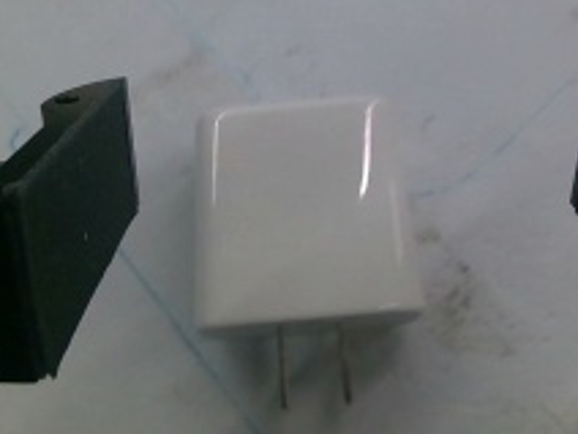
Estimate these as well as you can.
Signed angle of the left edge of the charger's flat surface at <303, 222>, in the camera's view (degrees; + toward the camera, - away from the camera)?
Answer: -2
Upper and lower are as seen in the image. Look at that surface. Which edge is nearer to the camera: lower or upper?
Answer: Lower.
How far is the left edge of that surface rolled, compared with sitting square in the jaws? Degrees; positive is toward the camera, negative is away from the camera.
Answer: -2
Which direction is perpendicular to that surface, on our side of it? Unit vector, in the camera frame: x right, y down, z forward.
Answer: x=-0.06, y=-0.31, z=-0.95
